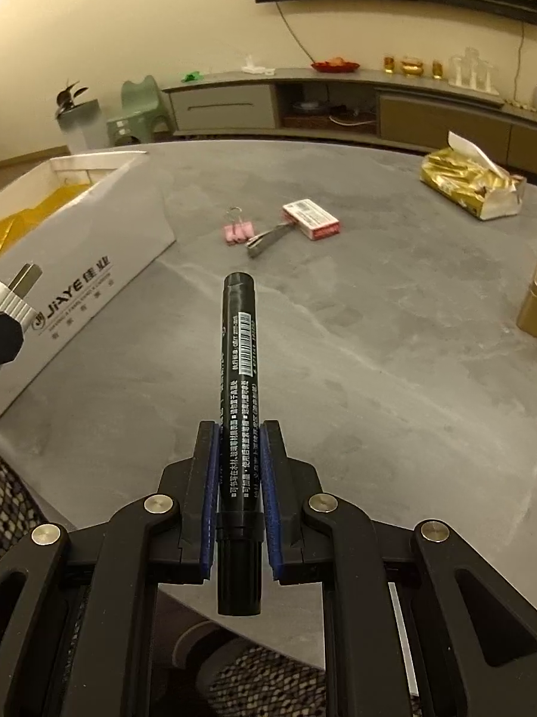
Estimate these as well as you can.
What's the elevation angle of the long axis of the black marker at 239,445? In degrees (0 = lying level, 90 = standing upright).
6°.

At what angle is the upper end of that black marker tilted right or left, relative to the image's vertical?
0°.

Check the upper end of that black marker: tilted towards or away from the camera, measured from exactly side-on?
Away.

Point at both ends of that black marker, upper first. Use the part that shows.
239,272 and 238,615

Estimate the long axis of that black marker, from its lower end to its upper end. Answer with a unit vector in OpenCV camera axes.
[-0.05, -0.84, 0.54]

